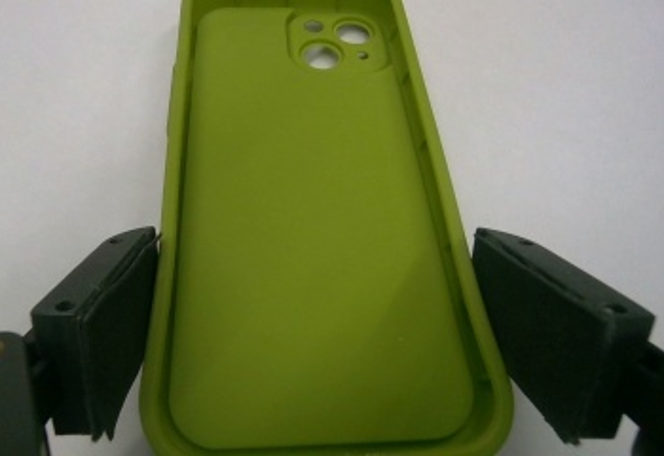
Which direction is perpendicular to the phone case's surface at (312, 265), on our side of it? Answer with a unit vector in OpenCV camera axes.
x=0.15, y=-0.44, z=-0.88
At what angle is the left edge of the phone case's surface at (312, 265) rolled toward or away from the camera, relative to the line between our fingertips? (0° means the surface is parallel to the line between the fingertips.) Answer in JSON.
{"direction": "toward", "degrees": 1}
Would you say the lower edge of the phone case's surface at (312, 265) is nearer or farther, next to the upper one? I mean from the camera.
nearer
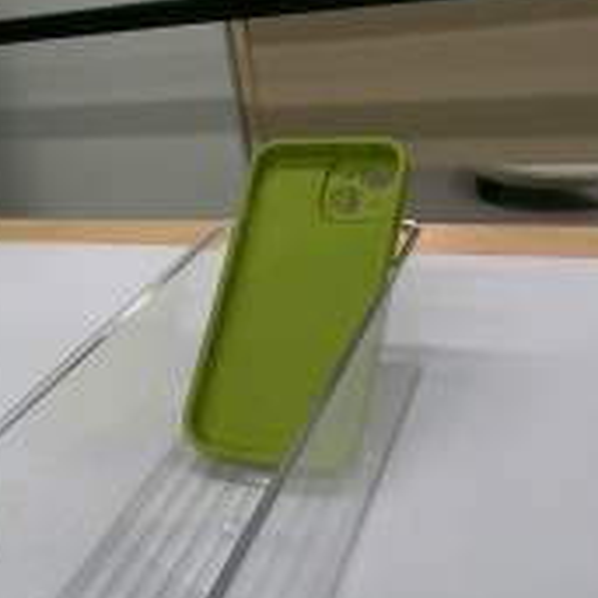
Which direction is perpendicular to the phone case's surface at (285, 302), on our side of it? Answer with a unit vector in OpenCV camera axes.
x=-0.26, y=-0.41, z=-0.88
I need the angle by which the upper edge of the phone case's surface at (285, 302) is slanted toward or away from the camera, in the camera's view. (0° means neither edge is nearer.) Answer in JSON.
{"direction": "away", "degrees": 25}
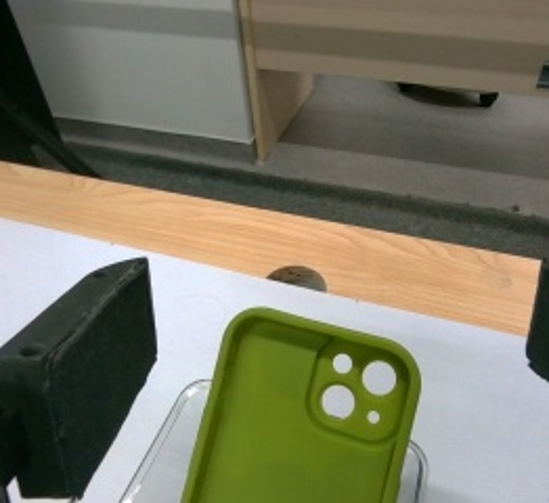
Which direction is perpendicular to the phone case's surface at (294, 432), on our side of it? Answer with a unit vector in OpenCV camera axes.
x=-0.23, y=-0.15, z=-0.96
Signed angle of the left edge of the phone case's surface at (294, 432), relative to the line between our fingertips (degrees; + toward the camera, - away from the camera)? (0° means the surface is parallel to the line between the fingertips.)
-11
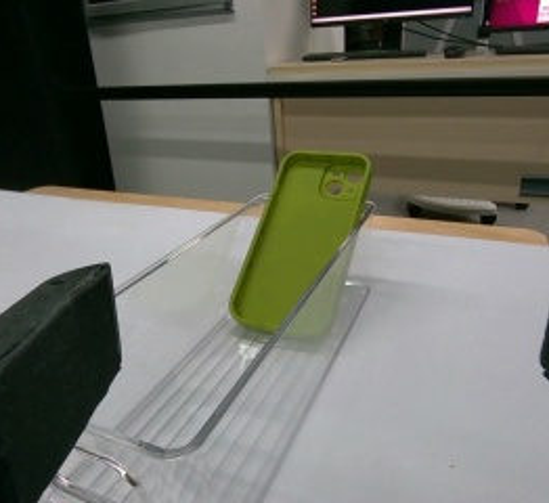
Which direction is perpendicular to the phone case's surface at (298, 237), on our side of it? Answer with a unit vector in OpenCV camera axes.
x=-0.27, y=-0.46, z=-0.84
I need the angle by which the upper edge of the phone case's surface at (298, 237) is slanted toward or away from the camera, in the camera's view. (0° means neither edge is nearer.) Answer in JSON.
{"direction": "away", "degrees": 30}
